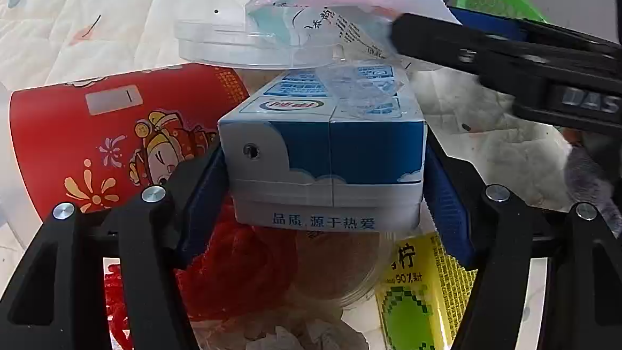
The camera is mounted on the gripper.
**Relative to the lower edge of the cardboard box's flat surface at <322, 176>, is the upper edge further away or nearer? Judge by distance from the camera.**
nearer

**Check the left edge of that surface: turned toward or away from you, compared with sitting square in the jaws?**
away

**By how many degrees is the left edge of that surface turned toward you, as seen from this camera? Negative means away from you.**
-13

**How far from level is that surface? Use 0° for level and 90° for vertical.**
51°

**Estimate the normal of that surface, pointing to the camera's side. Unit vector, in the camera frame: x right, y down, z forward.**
x=-0.23, y=0.46, z=-0.86

